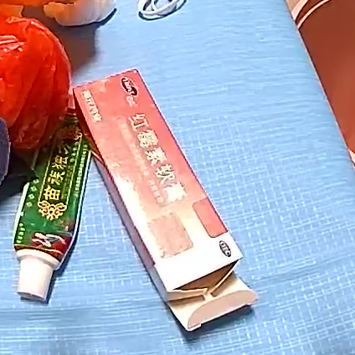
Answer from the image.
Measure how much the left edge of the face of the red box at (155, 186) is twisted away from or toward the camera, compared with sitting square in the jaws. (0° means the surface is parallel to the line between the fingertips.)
7° toward.
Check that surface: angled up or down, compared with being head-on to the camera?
Up.
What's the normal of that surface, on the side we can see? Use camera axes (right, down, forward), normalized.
(0.08, -0.41, -0.91)
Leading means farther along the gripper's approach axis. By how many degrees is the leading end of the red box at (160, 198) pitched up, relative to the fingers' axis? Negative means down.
32
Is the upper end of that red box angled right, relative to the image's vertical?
No.
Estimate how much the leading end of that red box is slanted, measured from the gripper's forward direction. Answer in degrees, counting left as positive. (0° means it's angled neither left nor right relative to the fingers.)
31
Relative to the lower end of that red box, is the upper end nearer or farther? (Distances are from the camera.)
Farther.
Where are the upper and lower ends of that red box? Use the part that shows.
(103, 75) and (223, 317)
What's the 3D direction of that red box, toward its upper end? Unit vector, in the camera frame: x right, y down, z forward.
(-0.42, -0.85, 0.32)
